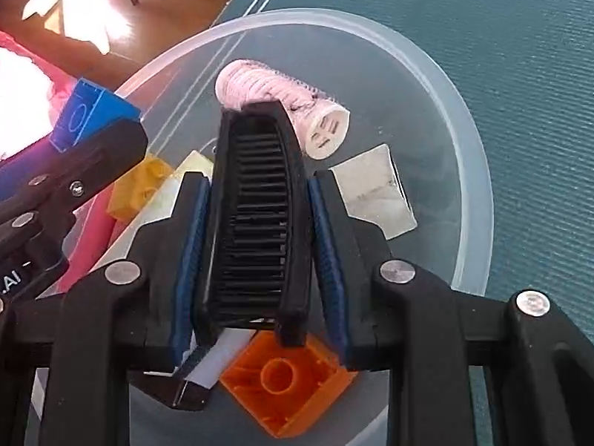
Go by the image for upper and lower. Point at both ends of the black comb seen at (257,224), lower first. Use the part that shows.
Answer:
(255,346) and (259,101)
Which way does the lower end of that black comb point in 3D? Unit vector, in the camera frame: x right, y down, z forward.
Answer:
x=0.04, y=0.85, z=-0.53
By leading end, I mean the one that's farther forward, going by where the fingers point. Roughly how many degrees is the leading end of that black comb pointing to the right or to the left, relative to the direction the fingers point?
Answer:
to the right by 1°
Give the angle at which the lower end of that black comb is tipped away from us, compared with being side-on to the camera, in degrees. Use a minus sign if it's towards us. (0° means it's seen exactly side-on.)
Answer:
-34
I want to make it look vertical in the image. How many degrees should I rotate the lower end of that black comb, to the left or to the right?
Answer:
turn it to the right by 1°
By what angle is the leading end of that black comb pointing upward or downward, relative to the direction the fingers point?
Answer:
upward by 24°
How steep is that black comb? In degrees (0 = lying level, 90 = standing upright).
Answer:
6°
